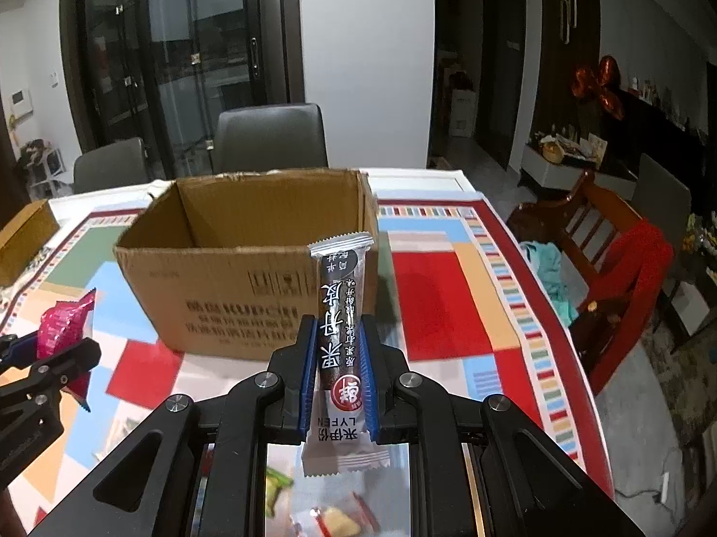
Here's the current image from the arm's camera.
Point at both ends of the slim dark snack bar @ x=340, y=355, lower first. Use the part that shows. x=339, y=476 and x=341, y=232
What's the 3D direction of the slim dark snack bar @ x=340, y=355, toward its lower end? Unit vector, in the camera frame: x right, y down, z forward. x=0.03, y=0.85, z=-0.53
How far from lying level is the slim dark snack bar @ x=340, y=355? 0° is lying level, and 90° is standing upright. 16 degrees
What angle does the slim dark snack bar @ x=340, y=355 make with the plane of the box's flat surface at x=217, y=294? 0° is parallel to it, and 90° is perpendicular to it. 73 degrees
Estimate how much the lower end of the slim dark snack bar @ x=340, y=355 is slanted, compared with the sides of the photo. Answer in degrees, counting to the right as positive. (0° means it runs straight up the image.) -1
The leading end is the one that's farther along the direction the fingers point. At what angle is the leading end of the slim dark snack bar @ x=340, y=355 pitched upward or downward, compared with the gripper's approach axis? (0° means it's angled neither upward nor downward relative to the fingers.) Up by 38 degrees
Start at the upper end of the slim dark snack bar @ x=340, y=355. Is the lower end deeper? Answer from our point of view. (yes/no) No
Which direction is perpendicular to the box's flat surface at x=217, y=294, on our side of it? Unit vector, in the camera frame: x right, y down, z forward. x=0.03, y=0.66, z=-0.75
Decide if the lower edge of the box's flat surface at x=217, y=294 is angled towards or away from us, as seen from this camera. Away
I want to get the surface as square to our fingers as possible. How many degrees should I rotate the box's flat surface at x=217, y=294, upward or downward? Turn it up by 22 degrees
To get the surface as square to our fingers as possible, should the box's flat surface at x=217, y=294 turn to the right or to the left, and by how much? Turn it right by 2 degrees
